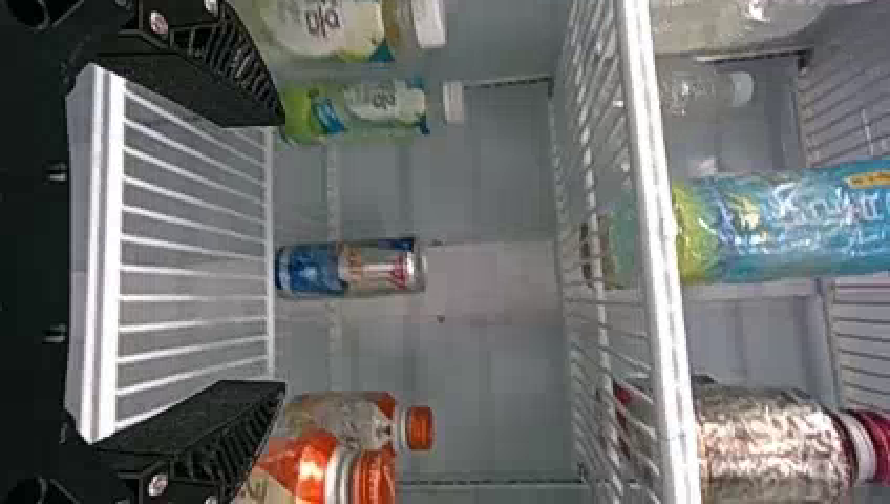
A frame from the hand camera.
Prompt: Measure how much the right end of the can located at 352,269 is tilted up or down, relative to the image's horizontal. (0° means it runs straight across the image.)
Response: 3 deg up.

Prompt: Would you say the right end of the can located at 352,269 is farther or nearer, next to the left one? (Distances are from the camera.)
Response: Nearer.

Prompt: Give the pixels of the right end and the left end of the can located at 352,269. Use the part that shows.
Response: 425,264 and 275,274

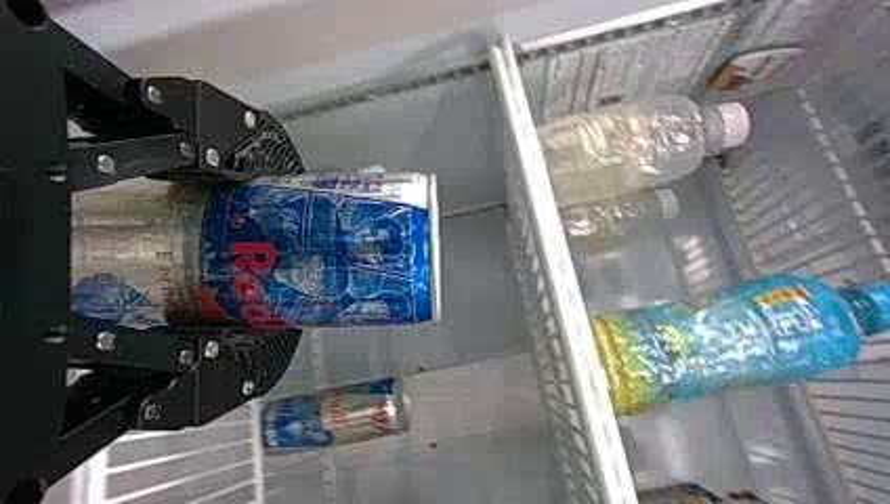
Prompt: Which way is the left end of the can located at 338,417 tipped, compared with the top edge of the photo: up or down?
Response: Down.

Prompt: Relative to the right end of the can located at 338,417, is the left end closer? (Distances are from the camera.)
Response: No.

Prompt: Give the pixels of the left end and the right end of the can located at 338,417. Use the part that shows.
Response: 262,430 and 409,406

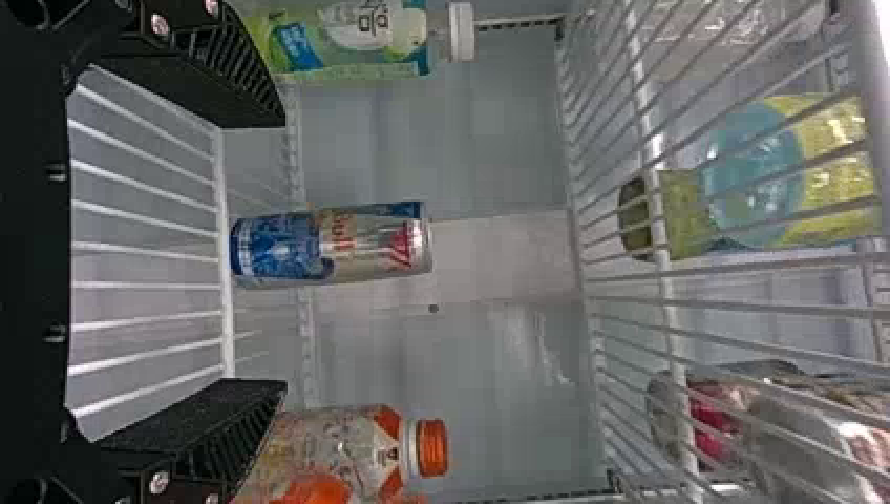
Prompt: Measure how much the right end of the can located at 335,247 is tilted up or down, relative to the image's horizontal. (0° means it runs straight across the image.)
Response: 6 deg up.

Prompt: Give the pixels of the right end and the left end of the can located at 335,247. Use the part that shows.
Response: 430,238 and 230,257

